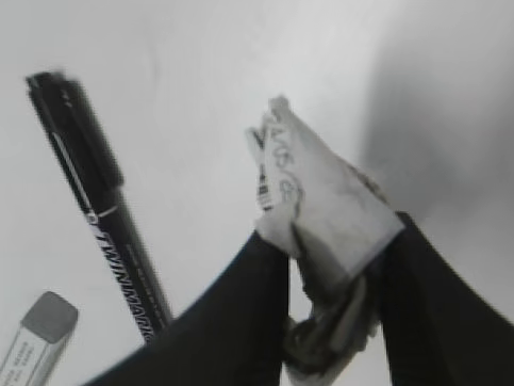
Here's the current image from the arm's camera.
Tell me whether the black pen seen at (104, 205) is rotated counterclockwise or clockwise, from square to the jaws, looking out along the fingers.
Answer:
counterclockwise
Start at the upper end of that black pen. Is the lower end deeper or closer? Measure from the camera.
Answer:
deeper
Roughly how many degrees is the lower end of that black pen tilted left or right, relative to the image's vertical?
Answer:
right by 23°
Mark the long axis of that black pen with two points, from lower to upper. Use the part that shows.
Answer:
(158, 335) and (47, 71)
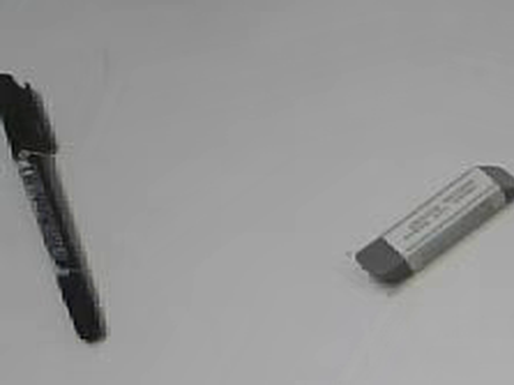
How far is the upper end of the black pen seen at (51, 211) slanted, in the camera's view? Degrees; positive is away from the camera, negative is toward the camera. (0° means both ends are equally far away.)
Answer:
45
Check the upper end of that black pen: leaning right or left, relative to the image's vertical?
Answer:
left
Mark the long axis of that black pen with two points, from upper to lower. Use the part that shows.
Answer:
(9, 73) and (92, 342)
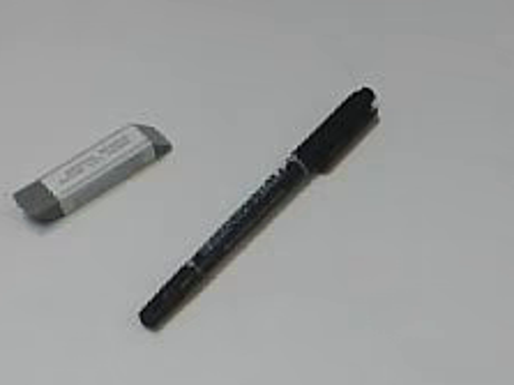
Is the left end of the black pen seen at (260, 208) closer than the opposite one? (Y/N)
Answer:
Y
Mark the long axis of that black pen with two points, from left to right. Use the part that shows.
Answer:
(142, 322) and (376, 95)
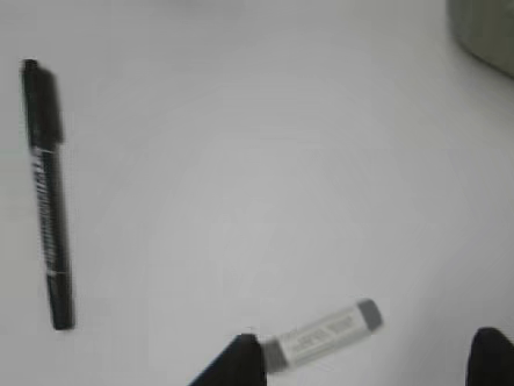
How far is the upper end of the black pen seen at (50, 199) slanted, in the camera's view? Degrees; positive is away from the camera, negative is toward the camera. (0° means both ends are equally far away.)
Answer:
15
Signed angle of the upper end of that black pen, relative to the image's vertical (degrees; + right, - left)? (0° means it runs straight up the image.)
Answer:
-5
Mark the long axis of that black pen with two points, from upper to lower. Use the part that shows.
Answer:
(37, 61) and (62, 330)
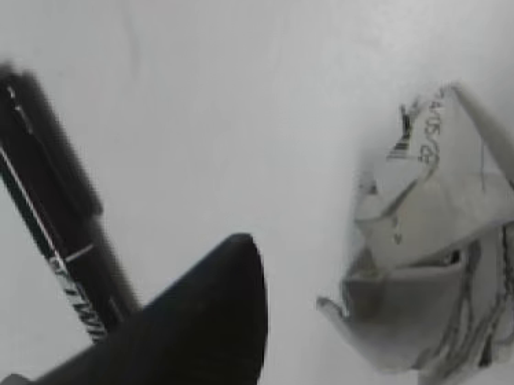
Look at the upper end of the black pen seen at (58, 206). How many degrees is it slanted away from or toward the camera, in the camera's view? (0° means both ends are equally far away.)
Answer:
toward by 4°
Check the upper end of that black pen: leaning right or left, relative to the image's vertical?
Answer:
left
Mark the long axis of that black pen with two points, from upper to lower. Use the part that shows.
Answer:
(3, 72) and (111, 334)
